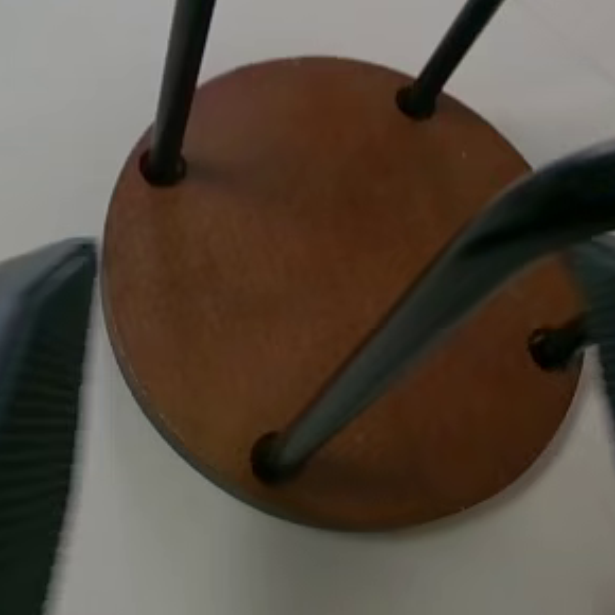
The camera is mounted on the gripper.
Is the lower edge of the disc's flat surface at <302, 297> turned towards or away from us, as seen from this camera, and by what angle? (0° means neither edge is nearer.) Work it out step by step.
Normal (right, down, forward): x=0.25, y=-0.35, z=-0.90
Result: towards us by 22 deg
